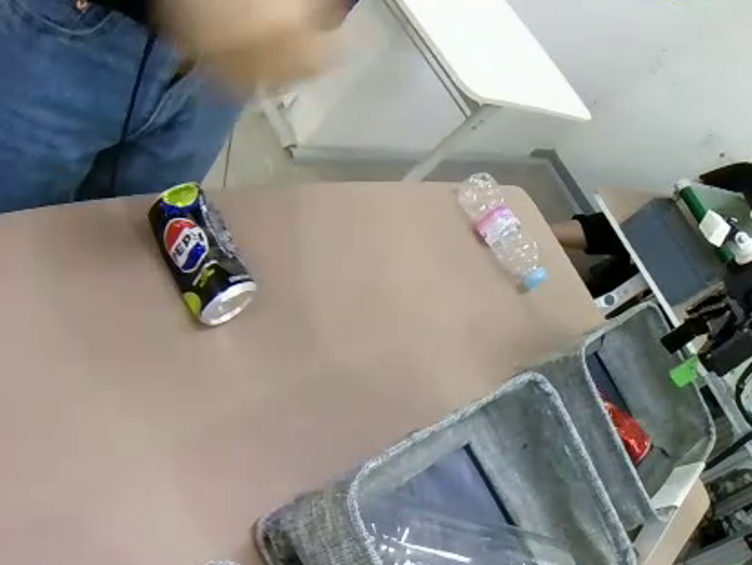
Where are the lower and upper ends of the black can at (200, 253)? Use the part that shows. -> (233, 316) and (169, 190)
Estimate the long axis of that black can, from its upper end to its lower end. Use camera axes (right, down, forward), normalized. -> (0.51, 0.84, -0.21)
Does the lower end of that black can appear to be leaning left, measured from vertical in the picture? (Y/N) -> N
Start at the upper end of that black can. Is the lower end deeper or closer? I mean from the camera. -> Closer.
